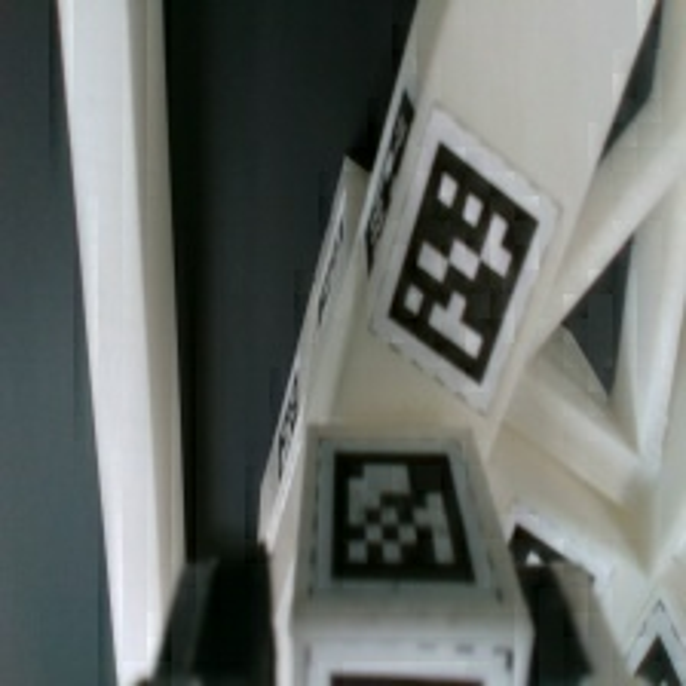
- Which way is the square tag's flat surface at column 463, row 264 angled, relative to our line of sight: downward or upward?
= down
